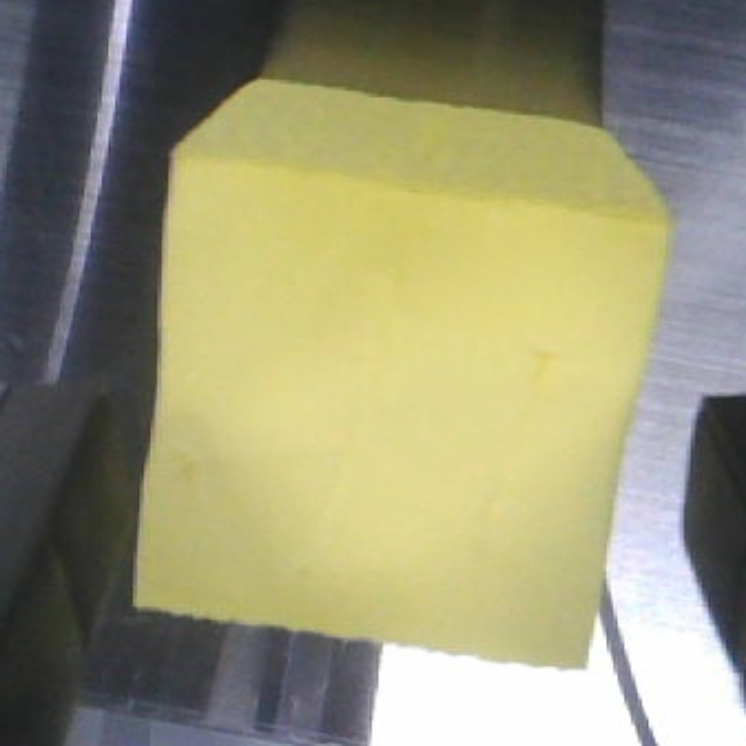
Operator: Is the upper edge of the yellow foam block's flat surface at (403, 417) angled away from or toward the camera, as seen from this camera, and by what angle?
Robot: 18° toward
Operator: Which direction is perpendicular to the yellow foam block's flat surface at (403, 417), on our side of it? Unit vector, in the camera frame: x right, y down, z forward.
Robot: x=-0.04, y=0.28, z=-0.96
